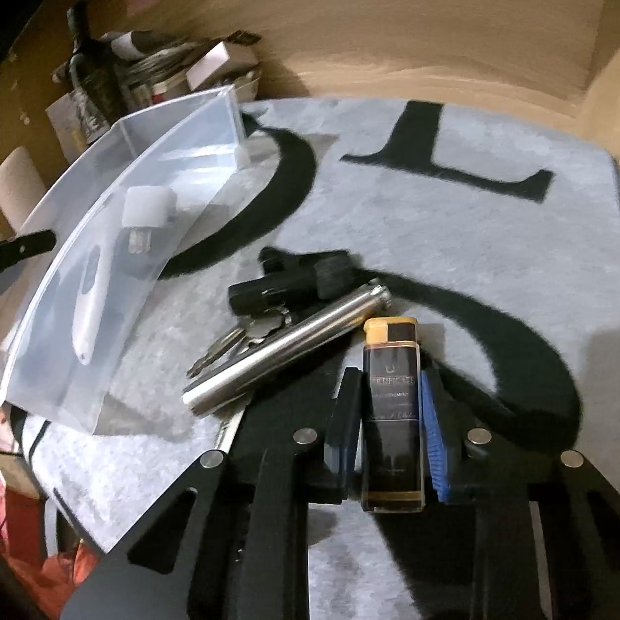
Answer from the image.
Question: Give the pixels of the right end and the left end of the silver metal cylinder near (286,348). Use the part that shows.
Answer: (388,290) and (186,407)

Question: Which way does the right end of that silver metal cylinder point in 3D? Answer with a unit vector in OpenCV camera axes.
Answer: [0.87, -0.47, 0.16]

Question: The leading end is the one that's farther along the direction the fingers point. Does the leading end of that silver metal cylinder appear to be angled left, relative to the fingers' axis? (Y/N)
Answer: N

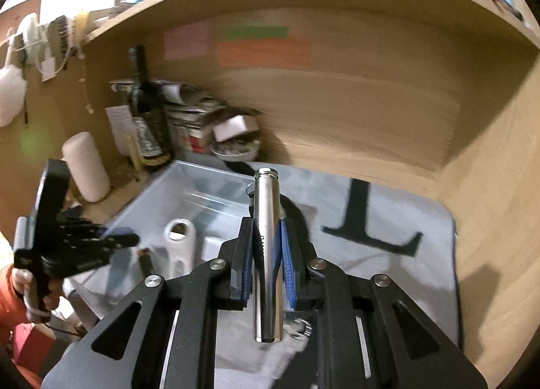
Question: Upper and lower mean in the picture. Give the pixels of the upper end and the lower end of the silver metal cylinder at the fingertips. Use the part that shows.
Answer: (266,168) and (267,342)

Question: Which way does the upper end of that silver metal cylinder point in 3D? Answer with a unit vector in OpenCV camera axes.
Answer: [-0.01, -0.88, 0.48]

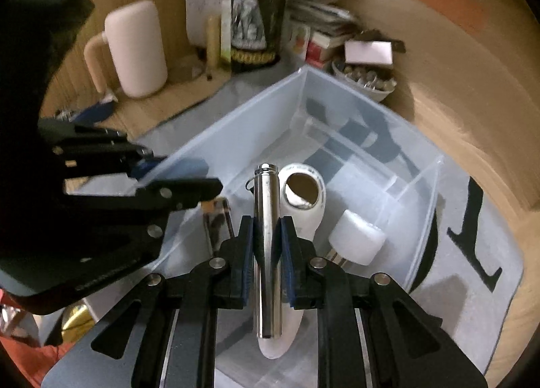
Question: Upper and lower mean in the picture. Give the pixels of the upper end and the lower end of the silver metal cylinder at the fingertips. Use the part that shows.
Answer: (264,163) and (268,338)

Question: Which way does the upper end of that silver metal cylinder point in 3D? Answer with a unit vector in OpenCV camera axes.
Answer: [-0.03, -0.97, 0.23]

